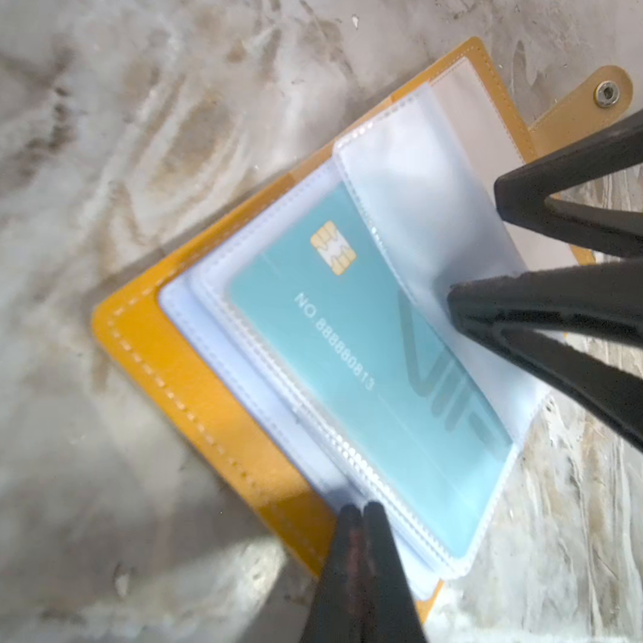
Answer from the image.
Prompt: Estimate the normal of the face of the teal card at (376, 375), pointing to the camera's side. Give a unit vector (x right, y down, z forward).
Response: (0.46, -0.16, -0.87)

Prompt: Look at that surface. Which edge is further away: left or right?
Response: right

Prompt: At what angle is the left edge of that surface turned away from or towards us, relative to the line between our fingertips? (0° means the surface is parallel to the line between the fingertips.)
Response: 32 degrees towards

